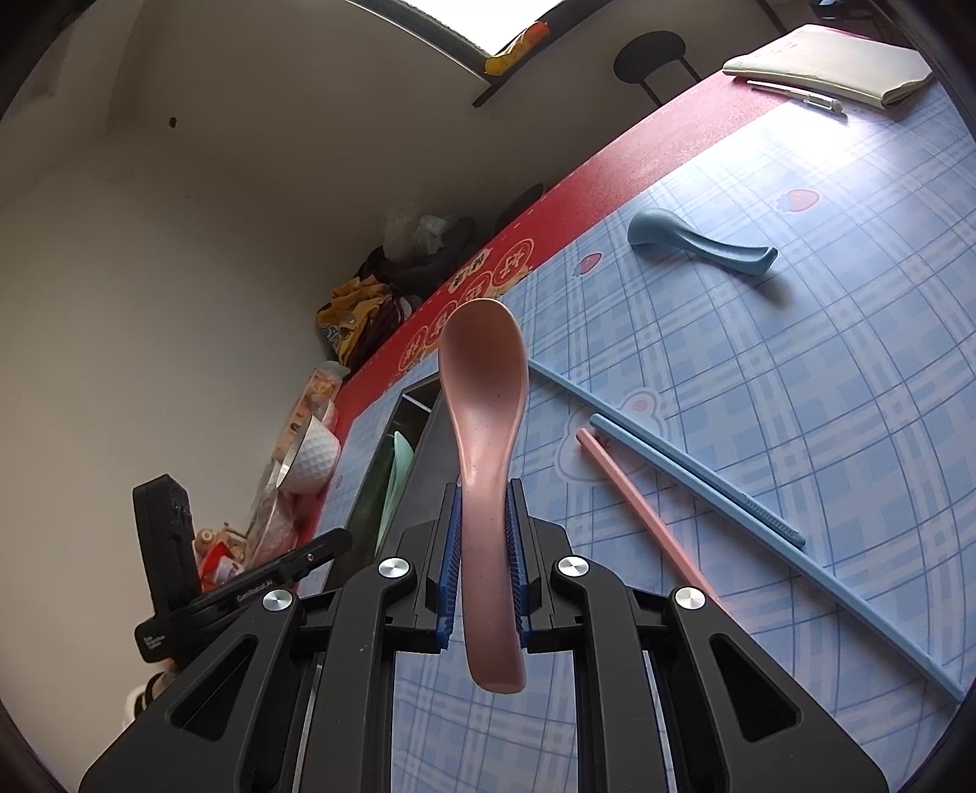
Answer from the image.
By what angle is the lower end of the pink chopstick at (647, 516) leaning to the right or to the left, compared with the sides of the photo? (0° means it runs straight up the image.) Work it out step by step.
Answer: Ends: lower (712, 604); upper (578, 429)
Result: 37 deg to the right
